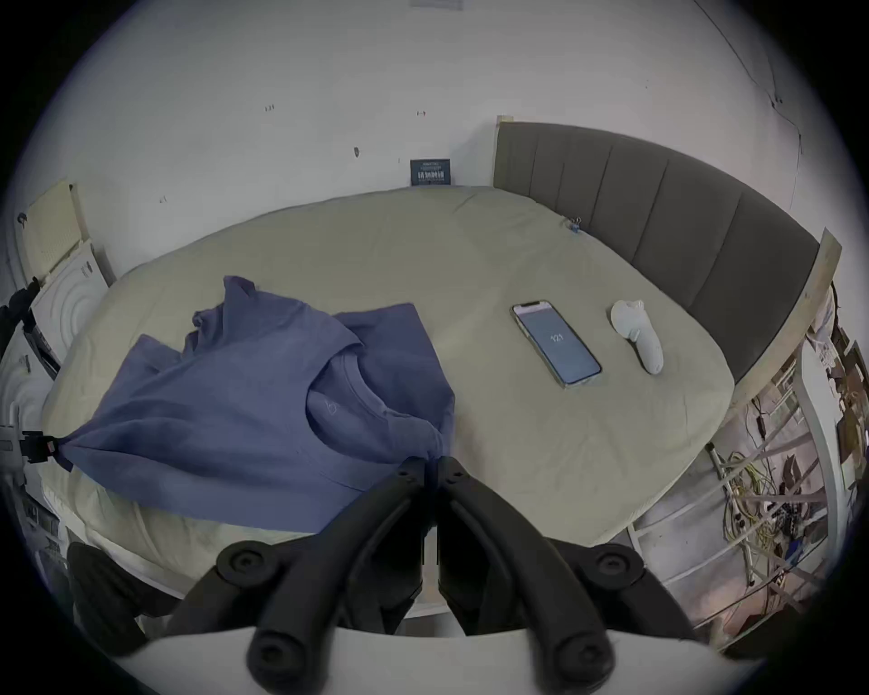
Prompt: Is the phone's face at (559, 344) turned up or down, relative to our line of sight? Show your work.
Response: Normal (right, down, forward): [0.00, -0.66, -0.75]
Result: Up.

